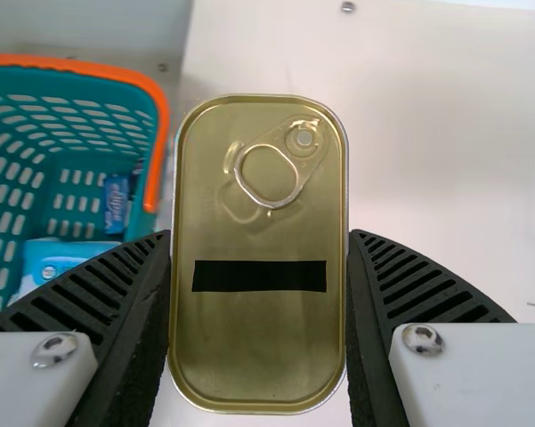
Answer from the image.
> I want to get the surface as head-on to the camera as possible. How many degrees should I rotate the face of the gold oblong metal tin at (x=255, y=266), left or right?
Turn it 5° right
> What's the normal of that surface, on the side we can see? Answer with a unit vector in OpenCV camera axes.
(-0.06, -0.09, -0.99)
